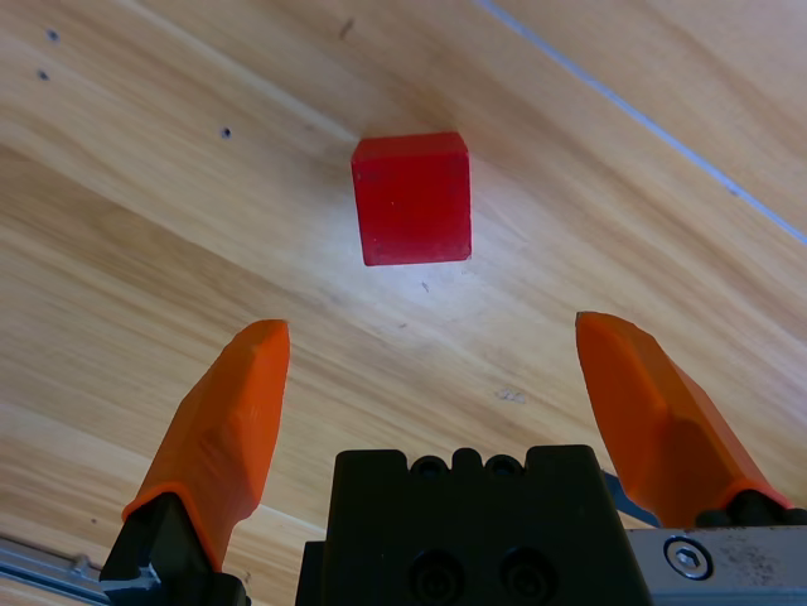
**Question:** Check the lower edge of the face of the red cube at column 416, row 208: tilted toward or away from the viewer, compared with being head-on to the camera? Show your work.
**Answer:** Normal (right, down, forward): x=-0.02, y=0.45, z=-0.89
Result: away

